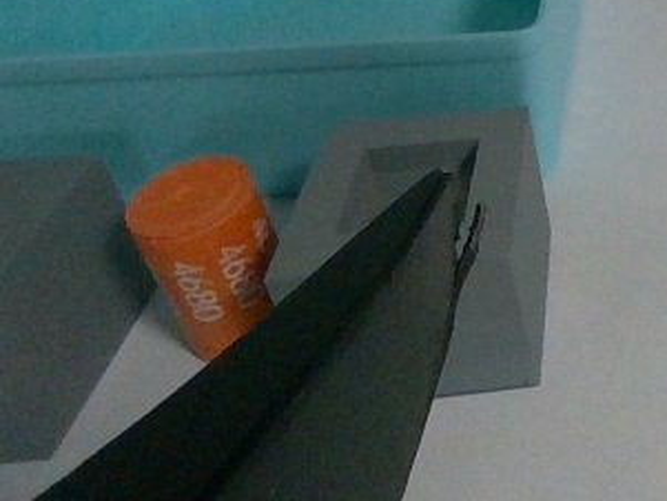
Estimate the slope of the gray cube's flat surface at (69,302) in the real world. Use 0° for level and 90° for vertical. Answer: 89 degrees
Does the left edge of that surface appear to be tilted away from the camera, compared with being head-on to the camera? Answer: nope
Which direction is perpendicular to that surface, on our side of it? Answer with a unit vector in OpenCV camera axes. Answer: (0.94, 0.03, -0.35)
